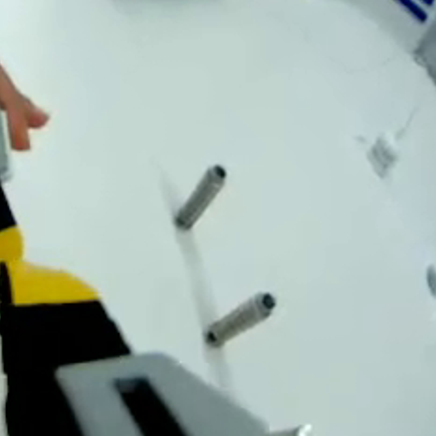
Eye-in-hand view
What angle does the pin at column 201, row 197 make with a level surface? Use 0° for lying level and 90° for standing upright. 89°.
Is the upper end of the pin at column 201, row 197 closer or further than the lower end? Closer.
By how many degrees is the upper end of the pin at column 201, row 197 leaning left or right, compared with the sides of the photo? Right by 36°.
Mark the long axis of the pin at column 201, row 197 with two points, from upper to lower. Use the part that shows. column 222, row 166 and column 179, row 226
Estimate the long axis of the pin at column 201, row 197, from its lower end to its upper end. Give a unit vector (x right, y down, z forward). x=0.47, y=-0.55, z=-0.69
